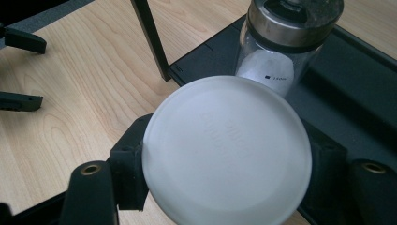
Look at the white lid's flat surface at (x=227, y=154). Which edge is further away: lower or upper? Upper
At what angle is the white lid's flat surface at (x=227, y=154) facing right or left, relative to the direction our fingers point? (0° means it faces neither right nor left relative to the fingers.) 5 degrees left
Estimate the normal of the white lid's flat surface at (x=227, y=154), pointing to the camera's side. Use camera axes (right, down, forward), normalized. (-0.05, -0.44, -0.90)
